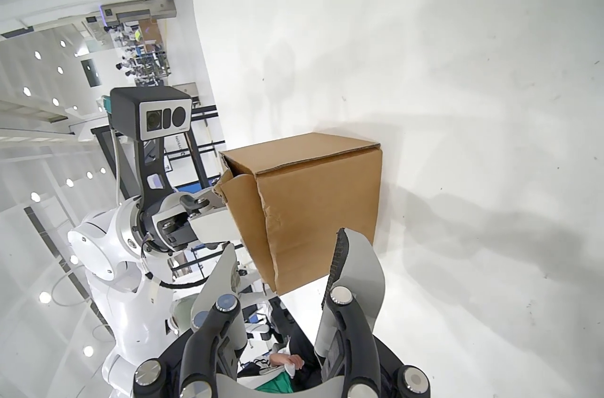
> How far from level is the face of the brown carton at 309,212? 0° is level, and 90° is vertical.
86 degrees
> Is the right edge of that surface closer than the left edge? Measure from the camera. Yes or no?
no
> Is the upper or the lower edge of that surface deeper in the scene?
the lower edge
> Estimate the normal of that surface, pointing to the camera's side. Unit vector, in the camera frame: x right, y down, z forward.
(0.42, 0.34, -0.84)
